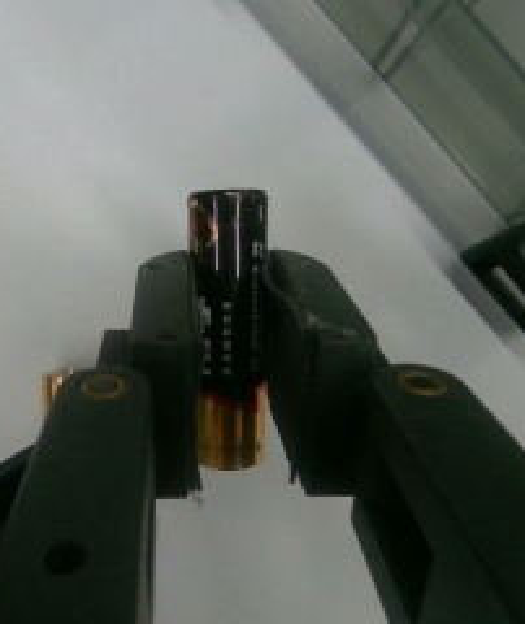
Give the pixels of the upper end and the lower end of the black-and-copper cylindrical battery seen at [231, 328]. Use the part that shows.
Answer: [224, 190] and [238, 469]
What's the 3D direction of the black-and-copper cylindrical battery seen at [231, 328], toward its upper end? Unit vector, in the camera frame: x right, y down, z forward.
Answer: [-0.04, -0.99, -0.15]
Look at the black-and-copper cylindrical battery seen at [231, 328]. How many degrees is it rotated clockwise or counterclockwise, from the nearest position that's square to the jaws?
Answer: 4 degrees counterclockwise
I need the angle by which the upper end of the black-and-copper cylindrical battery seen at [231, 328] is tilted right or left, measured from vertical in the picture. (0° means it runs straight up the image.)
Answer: 3 degrees left
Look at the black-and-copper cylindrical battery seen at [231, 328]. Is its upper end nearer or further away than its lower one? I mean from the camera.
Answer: Nearer
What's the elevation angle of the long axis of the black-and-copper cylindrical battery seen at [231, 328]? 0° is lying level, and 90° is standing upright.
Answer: 7 degrees
